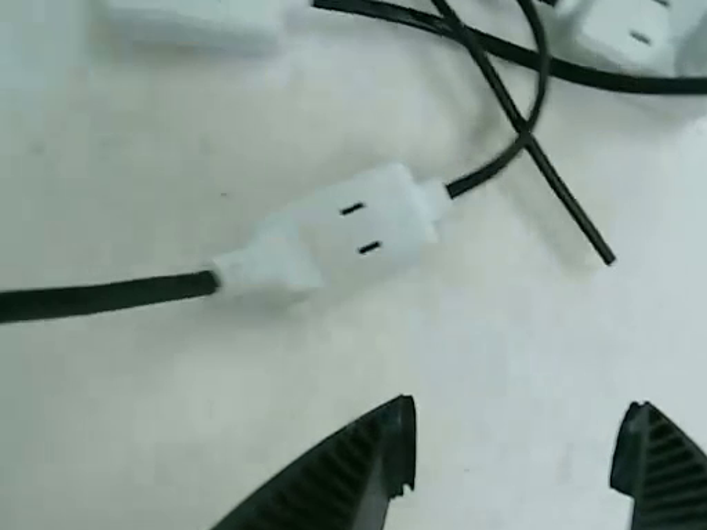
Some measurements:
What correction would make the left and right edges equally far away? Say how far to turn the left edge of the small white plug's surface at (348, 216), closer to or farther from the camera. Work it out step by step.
Normal (right, down, forward): x=-0.02, y=0.09, z=-1.00
Result: Turn it closer to the camera by 1°.
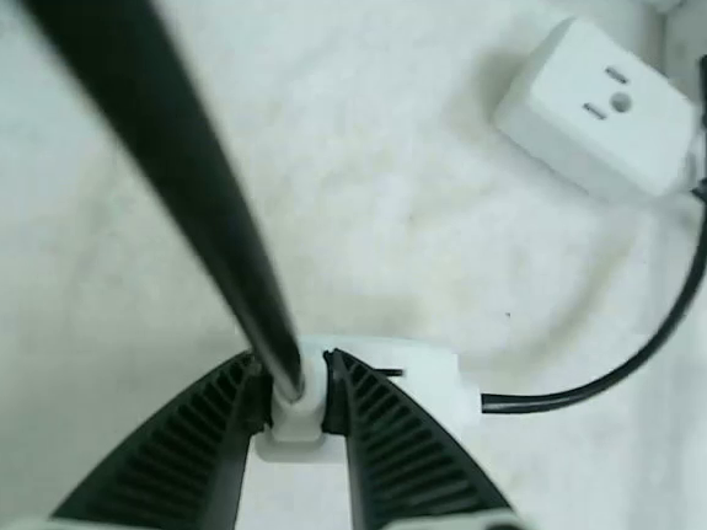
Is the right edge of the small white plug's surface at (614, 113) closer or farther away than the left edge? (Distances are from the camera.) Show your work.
Normal (right, down, forward): x=0.20, y=-0.15, z=-0.97
Result: Farther away.
